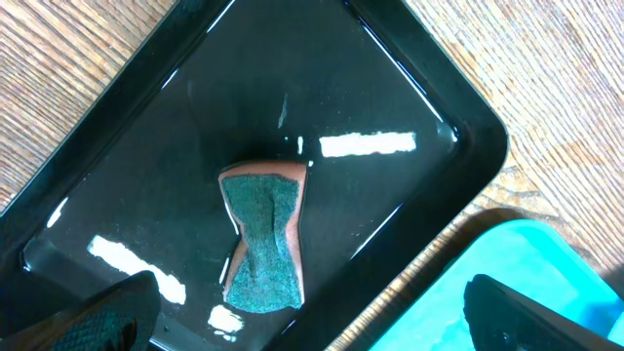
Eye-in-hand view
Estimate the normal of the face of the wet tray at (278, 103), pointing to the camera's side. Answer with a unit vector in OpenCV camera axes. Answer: (0.16, 0.24, -0.96)
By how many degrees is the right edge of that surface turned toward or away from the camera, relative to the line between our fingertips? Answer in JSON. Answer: {"direction": "away", "degrees": 9}
